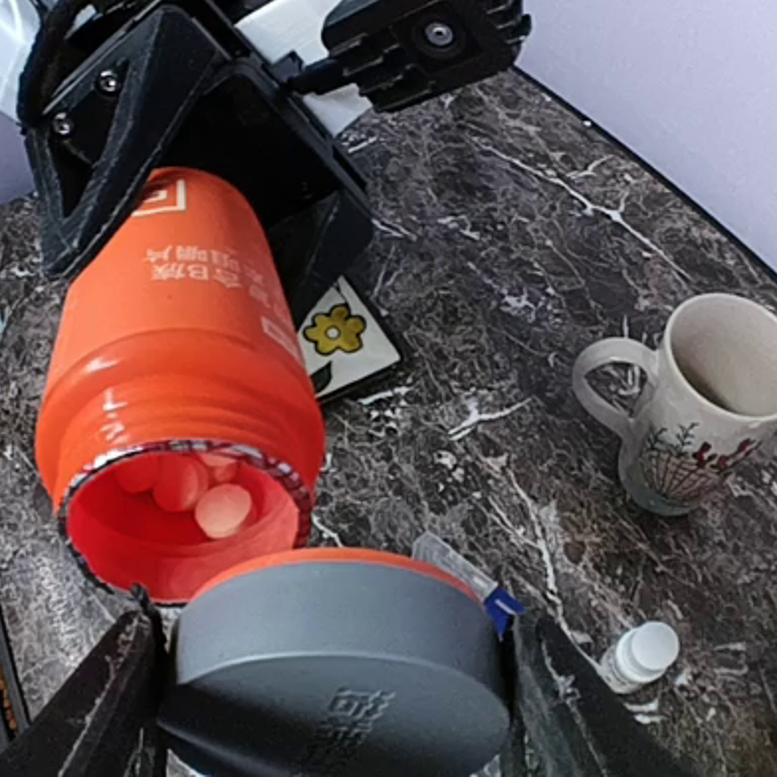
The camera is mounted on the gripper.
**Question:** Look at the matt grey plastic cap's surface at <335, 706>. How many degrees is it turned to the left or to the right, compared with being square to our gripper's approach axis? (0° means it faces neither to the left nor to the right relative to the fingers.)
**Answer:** 0 degrees

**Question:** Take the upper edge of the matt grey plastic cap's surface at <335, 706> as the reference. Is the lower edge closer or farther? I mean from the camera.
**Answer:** Farther

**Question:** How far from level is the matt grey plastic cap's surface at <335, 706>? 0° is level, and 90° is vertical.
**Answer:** 64 degrees

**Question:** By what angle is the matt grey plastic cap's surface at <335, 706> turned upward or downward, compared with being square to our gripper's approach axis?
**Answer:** 3 degrees up

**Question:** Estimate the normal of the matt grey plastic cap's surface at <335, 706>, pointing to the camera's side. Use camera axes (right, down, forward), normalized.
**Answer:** x=0.08, y=0.49, z=-0.87

